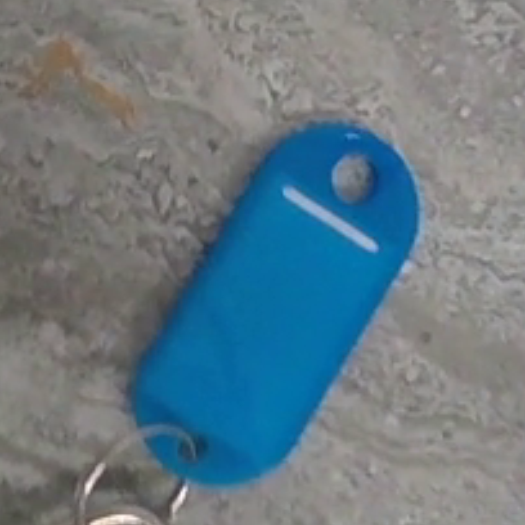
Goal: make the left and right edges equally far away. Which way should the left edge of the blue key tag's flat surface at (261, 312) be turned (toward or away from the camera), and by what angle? turn it away from the camera by 15°
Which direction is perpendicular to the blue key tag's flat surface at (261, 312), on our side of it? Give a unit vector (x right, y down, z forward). [0.26, 0.03, -0.97]
